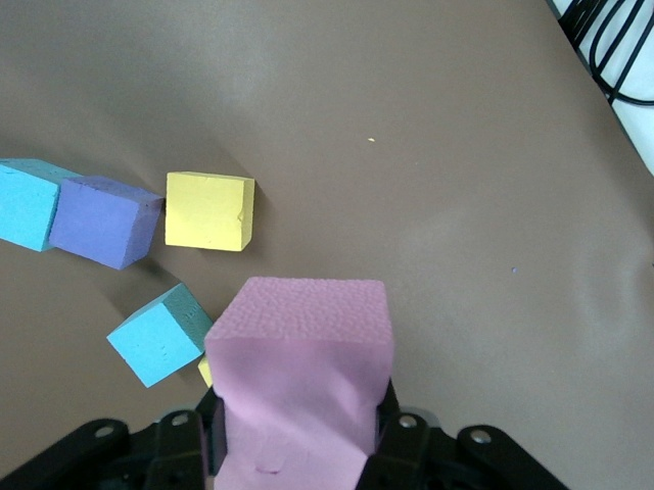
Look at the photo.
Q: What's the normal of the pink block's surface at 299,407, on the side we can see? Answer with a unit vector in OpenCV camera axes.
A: (-0.06, 0.23, -0.97)
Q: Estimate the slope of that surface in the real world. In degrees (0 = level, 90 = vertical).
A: 6 degrees.
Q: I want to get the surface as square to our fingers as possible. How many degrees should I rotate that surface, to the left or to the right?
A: Turn it to the right by 3 degrees.
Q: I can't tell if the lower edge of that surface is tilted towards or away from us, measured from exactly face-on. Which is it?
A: Away from us.
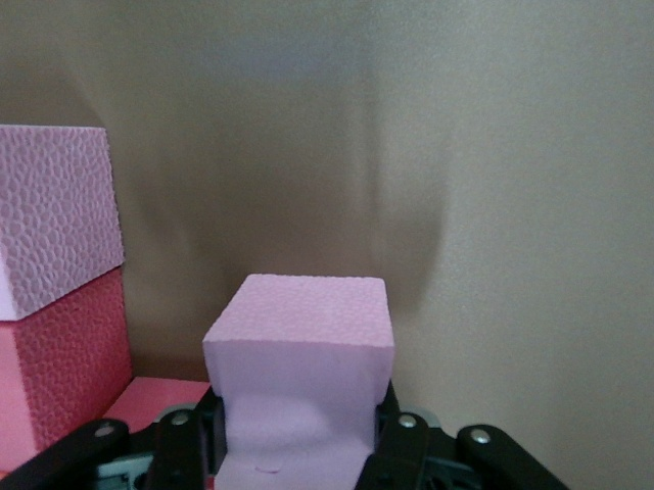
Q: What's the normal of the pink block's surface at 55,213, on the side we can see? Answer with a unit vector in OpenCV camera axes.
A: (1.00, 0.03, -0.09)
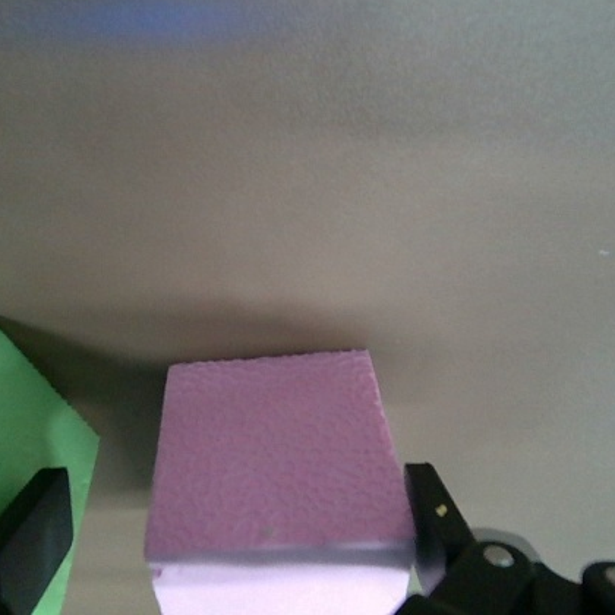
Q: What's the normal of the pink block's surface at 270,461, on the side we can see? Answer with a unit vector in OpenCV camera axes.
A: (-0.01, -0.79, -0.61)
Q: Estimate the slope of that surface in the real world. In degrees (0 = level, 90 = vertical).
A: 89 degrees.
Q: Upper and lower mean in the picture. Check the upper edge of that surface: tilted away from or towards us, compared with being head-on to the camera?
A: Away from us.
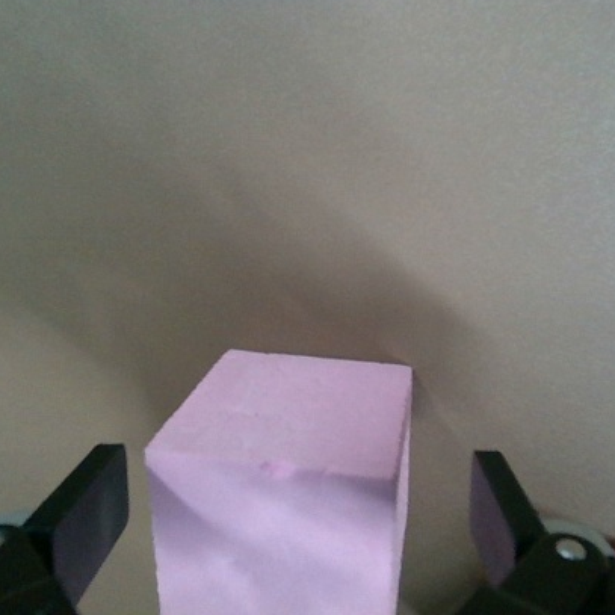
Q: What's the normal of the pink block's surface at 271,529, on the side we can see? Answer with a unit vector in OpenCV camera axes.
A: (-0.21, 0.31, -0.93)
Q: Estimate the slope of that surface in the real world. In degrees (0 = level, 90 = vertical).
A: 2 degrees.
